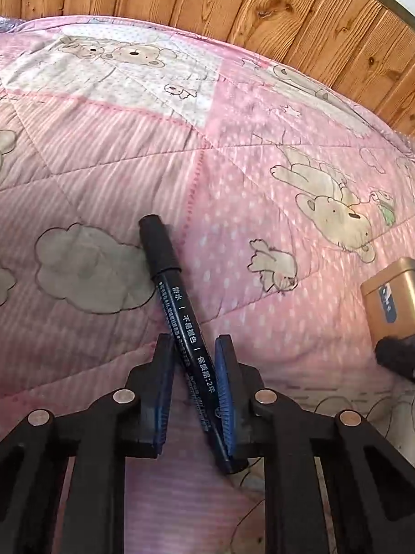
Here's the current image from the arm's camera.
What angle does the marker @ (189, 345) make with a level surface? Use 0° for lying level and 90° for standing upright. 1 degree.
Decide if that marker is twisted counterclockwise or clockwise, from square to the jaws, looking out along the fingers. CCW.
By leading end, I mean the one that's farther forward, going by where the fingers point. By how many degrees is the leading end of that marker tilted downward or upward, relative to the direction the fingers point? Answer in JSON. {"direction": "up", "degrees": 51}
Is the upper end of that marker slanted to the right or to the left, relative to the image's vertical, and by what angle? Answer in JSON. {"direction": "left", "degrees": 18}
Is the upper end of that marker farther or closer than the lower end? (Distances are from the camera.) Farther.
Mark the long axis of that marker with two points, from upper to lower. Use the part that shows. (150, 214) and (232, 473)
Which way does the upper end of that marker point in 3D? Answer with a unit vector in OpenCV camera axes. (-0.32, -0.88, 0.35)
